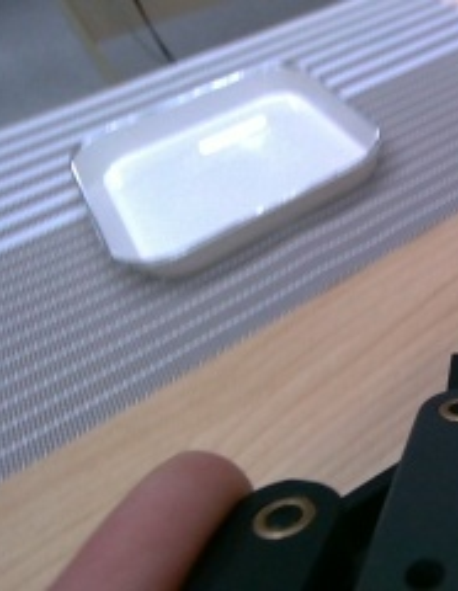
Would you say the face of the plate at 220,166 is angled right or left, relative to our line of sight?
Left.
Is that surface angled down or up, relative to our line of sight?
Up.
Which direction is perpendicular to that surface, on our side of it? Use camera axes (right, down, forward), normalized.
(-0.41, -0.63, -0.66)
